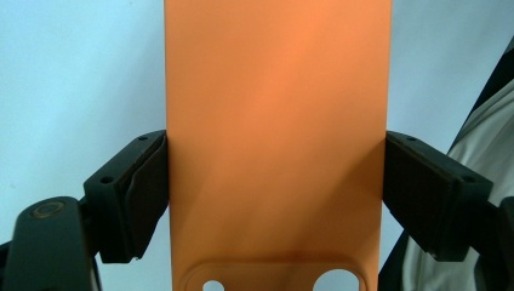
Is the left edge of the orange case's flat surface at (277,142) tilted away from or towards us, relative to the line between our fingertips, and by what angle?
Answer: towards by 2°
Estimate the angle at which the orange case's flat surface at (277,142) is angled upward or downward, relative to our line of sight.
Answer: down by 5°
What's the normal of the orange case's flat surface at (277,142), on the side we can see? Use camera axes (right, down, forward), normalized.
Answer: [0.03, 0.09, -1.00]
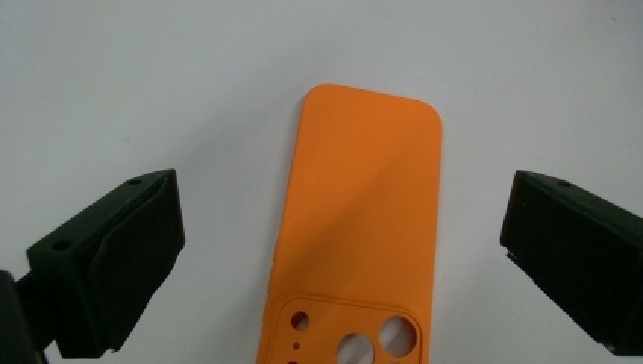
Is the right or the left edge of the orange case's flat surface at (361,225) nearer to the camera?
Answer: left
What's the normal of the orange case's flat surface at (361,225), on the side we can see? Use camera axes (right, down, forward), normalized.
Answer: [0.10, -0.26, -0.96]
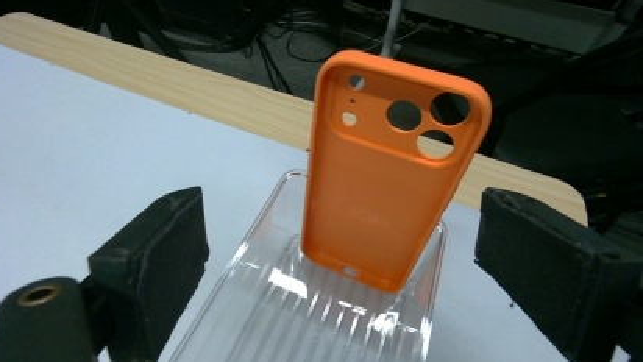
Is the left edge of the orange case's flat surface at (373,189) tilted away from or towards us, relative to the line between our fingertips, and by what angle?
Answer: away by 23°
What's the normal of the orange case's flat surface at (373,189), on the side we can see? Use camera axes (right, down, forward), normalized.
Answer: [-0.37, 0.60, -0.71]
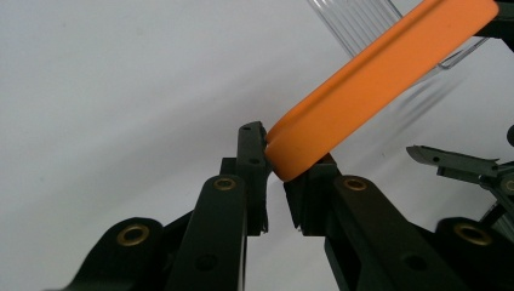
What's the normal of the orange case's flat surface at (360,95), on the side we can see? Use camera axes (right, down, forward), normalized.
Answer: [-0.09, 0.24, -0.97]
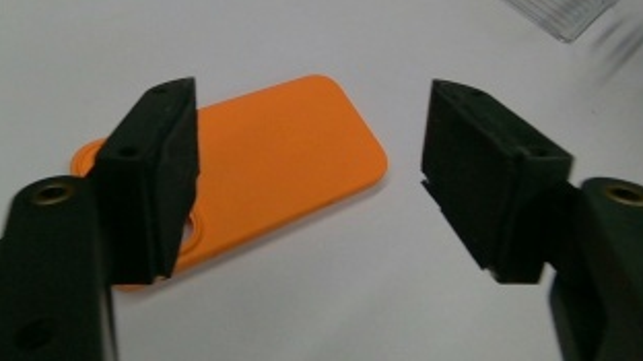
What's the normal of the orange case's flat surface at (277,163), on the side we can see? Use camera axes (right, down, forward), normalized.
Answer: [0.23, -0.45, -0.86]
